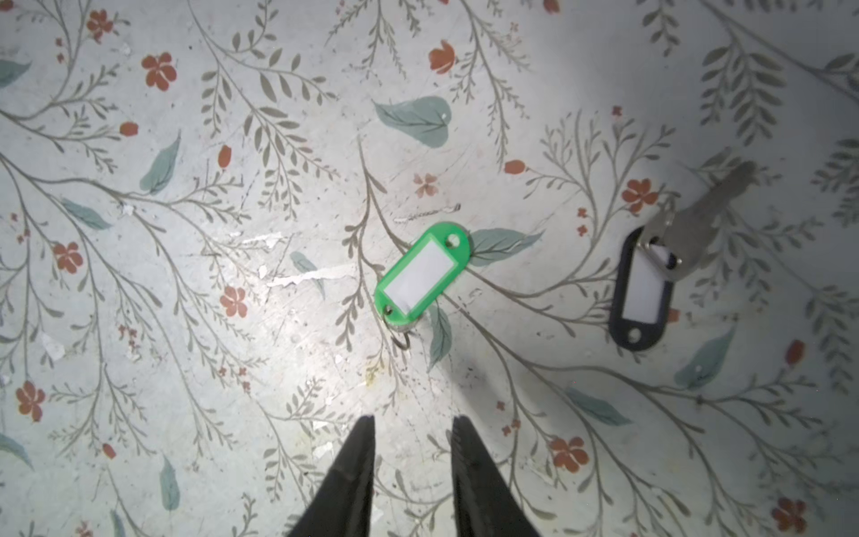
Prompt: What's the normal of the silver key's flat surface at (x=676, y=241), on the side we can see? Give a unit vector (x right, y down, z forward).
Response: [-0.07, 0.07, -1.00]

